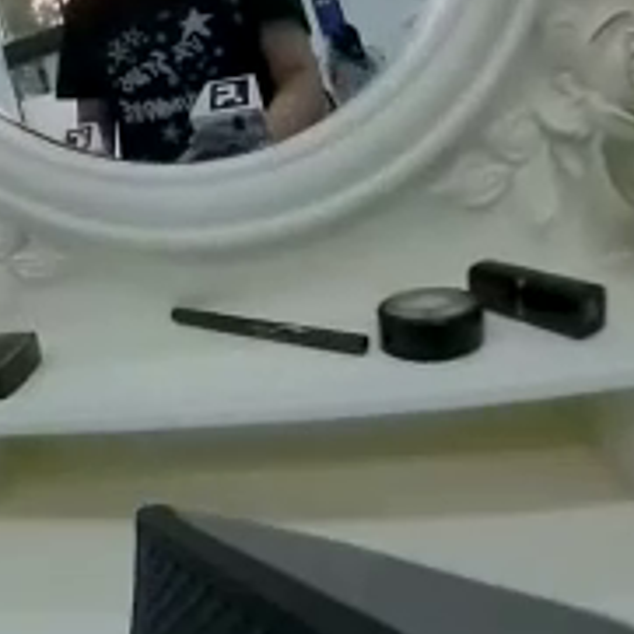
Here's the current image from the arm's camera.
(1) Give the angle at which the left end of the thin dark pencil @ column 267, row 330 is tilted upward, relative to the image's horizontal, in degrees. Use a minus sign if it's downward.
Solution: 8
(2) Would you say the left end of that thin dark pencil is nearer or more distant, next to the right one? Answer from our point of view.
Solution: More distant.
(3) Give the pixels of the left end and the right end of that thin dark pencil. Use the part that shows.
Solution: column 172, row 316 and column 367, row 344
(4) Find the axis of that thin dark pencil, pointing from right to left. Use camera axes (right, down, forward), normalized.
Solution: x=-0.83, y=-0.09, z=0.55
